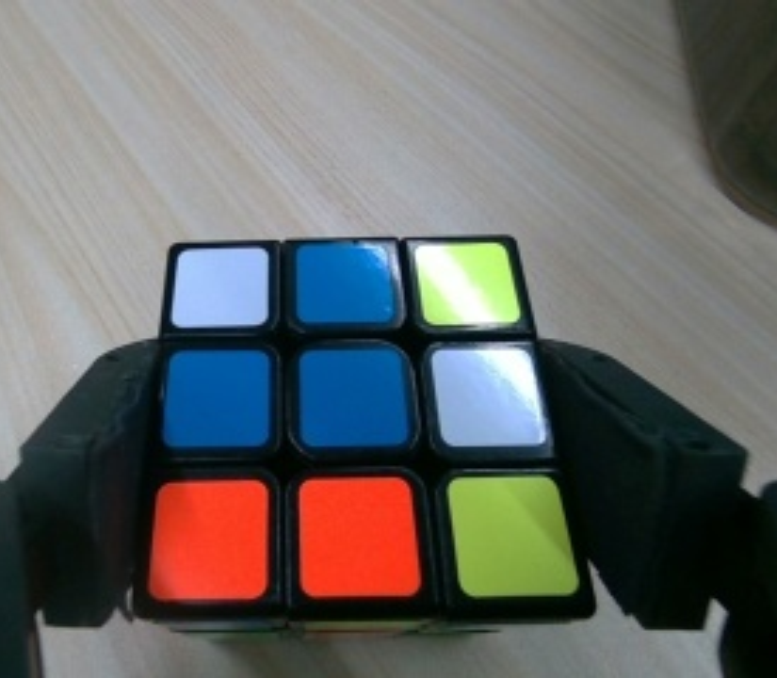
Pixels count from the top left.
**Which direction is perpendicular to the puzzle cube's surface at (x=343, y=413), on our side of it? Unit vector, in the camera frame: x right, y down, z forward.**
(0.10, -0.46, -0.88)

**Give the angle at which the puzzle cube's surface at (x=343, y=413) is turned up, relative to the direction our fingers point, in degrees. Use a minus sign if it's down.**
45

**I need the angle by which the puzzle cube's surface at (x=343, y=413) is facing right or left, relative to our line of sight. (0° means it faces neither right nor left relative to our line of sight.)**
2 deg right.

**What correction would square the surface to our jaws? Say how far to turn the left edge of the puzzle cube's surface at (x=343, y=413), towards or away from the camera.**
Turn it 3 deg towards the camera.

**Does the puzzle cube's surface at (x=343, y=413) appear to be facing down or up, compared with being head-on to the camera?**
Up.

